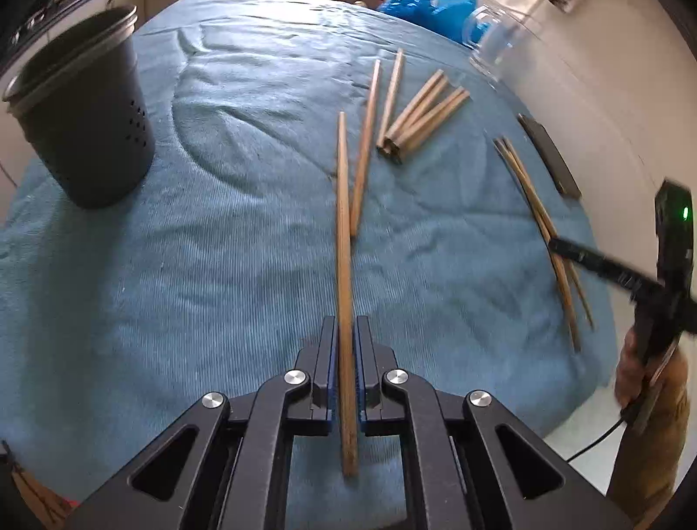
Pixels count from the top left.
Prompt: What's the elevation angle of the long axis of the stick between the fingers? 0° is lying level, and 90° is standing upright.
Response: 2°

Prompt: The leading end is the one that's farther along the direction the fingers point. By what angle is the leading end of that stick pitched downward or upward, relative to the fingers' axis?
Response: 50° upward

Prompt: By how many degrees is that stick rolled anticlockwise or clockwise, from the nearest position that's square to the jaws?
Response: 2° anticlockwise

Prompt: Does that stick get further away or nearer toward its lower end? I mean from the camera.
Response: nearer

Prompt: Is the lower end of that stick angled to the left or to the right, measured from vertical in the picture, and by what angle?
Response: 1° to the right

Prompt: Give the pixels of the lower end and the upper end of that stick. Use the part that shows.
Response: (349, 476) and (341, 111)

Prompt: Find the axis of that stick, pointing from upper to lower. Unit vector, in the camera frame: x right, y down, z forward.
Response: x=0.03, y=0.92, z=-0.39

